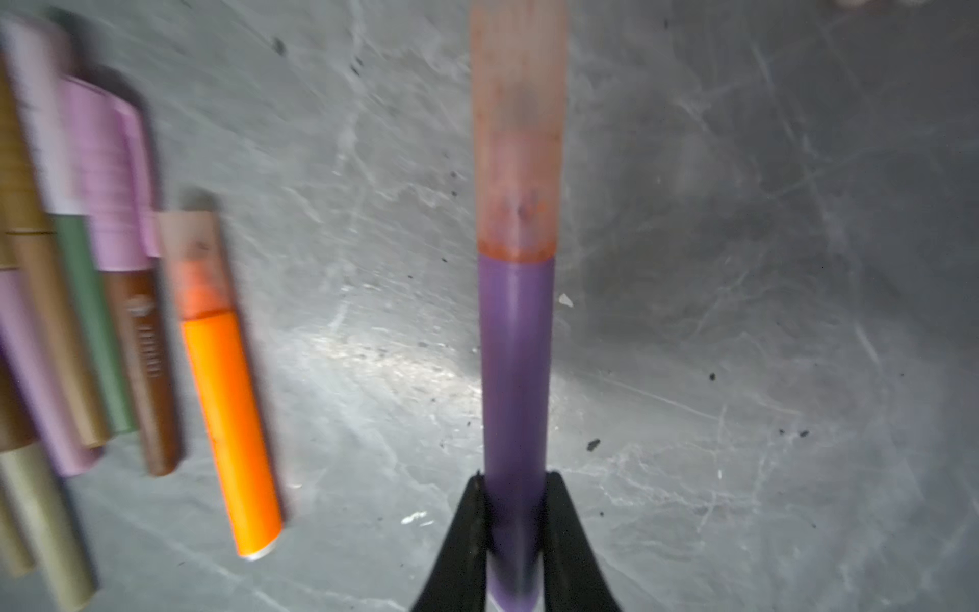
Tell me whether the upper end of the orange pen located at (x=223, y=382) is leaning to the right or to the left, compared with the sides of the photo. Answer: Left
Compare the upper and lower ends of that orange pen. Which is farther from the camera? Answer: Lower
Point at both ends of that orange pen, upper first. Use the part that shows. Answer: (x=182, y=211) and (x=265, y=554)
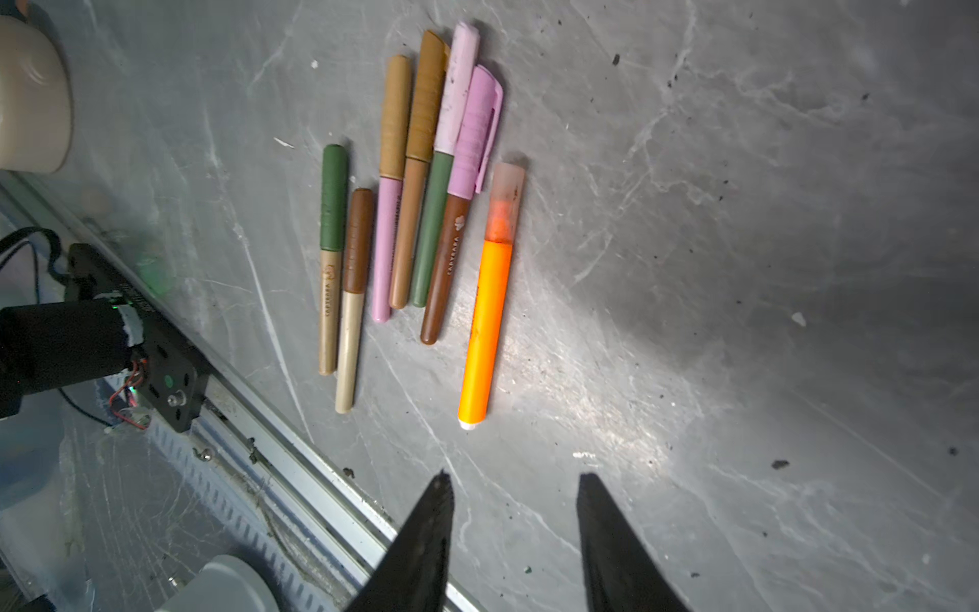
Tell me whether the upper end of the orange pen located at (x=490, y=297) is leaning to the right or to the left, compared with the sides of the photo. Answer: Right
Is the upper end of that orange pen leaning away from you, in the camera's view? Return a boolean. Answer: False
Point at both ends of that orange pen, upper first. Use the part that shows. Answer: (x=512, y=164) and (x=469, y=430)
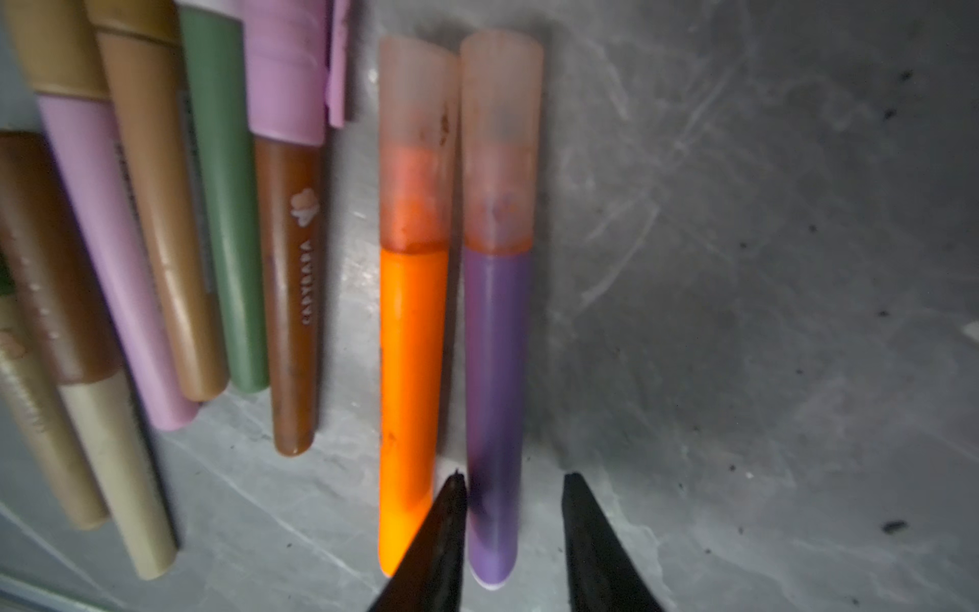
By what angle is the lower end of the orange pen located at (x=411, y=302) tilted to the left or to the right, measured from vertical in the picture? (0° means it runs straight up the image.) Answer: Left by 2°
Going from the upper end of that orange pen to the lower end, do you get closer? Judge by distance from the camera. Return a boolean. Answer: False
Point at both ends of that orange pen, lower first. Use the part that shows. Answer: (x=404, y=572) and (x=421, y=41)
